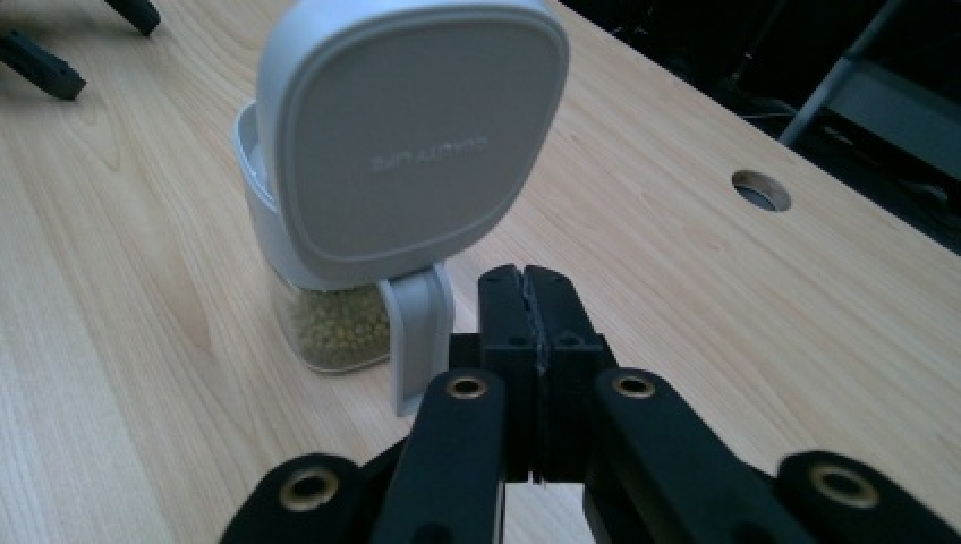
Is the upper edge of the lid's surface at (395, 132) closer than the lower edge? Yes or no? yes
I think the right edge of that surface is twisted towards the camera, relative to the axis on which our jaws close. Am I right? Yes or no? no
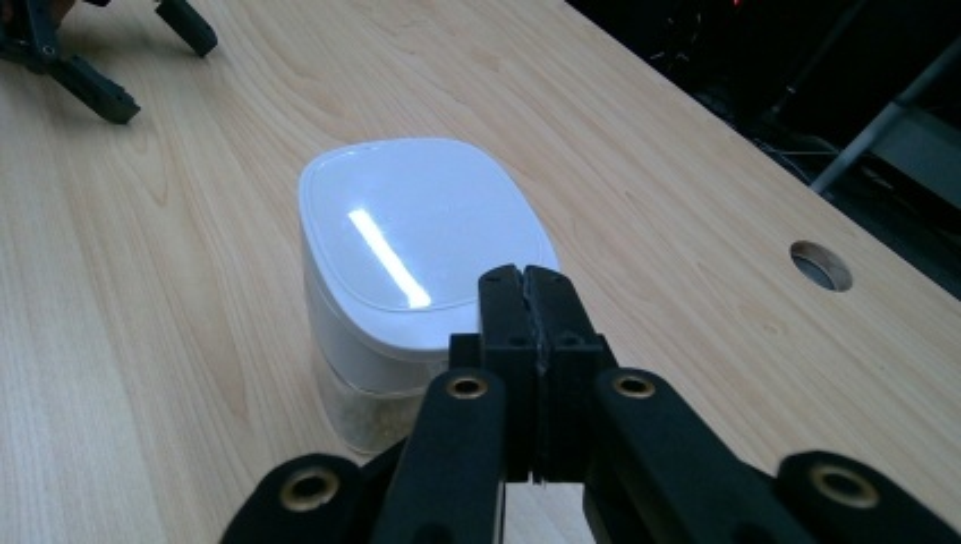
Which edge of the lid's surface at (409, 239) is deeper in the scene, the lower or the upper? upper
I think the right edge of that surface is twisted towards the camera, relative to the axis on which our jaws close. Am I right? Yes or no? no
